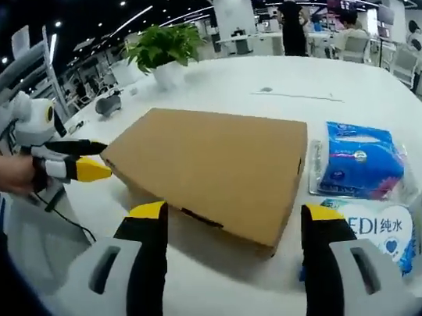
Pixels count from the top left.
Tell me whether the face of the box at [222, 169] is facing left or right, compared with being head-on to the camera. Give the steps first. Normal (right, down, forward): [-0.28, -0.68, -0.68]
Result: left
